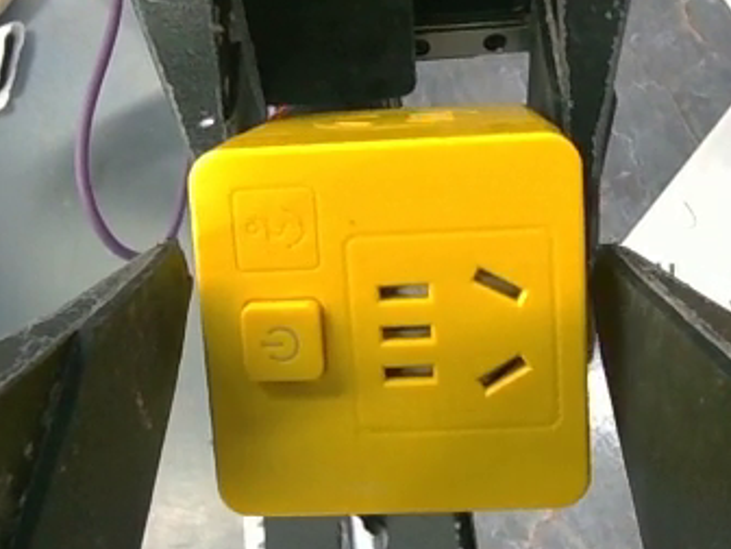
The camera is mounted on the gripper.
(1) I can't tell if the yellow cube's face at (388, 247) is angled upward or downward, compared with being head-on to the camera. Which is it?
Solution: downward
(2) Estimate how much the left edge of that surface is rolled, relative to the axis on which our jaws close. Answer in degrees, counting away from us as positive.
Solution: 3
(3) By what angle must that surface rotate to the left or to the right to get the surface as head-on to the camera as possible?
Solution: turn it 4 degrees to the right
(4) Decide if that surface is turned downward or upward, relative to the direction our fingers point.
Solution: upward
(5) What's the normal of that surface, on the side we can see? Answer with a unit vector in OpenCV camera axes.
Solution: x=-0.09, y=0.30, z=-0.95
